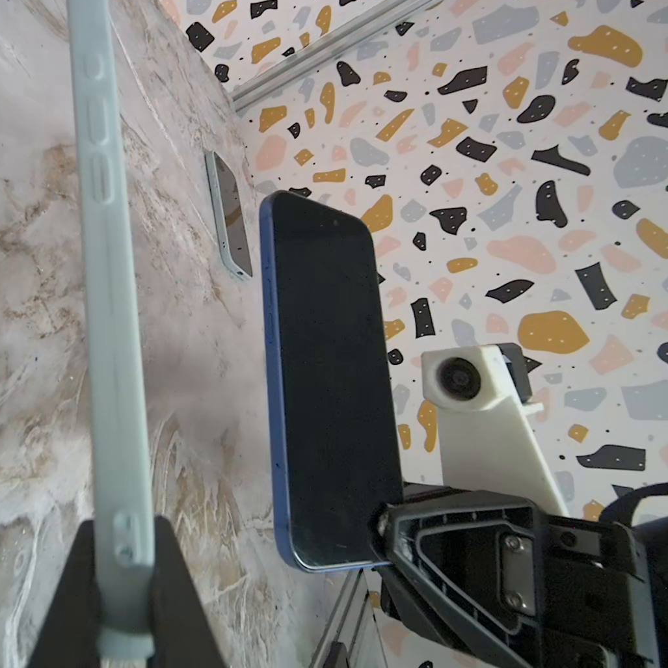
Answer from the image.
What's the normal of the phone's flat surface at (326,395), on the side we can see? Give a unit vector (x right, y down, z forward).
(0.77, -0.17, -0.62)
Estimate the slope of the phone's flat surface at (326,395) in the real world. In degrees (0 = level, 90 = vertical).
30°
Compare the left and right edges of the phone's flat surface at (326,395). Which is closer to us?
Left
